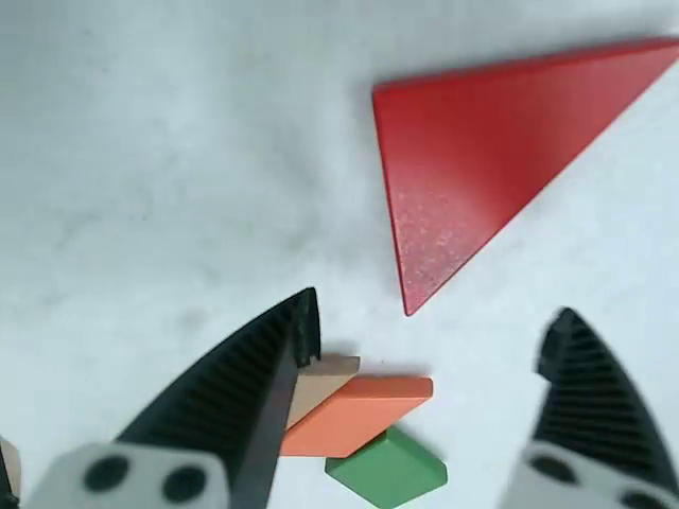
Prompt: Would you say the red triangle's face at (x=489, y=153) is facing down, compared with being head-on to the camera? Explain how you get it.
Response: Normal (right, down, forward): [-0.10, 0.47, -0.87]
Result: Yes

